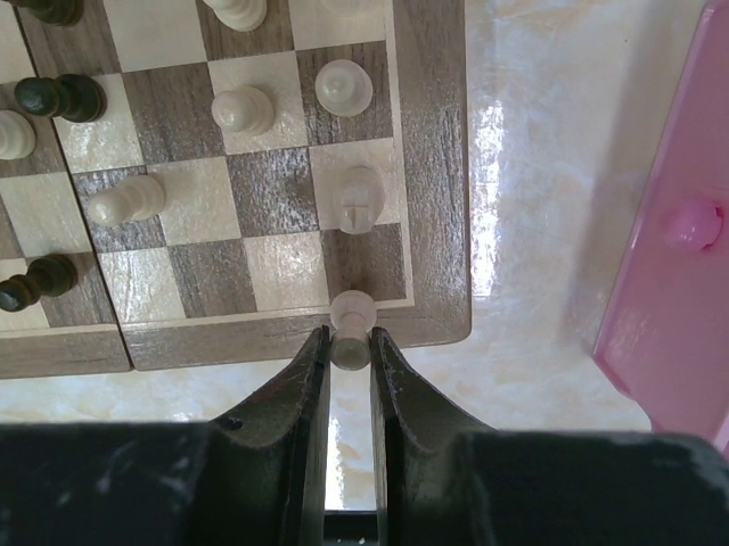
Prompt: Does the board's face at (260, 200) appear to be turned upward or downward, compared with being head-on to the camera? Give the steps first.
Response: Normal (right, down, forward): (-0.02, 0.34, -0.94)
Result: down

